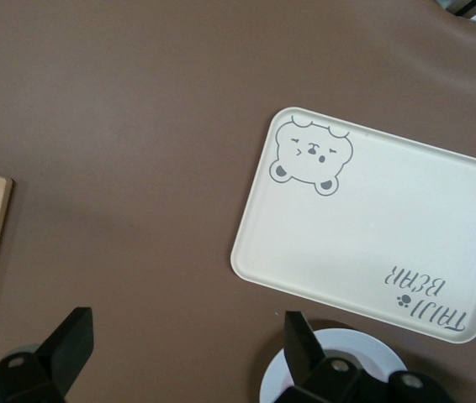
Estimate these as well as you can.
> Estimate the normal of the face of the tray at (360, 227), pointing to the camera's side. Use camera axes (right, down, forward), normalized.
x=0.03, y=0.03, z=-1.00
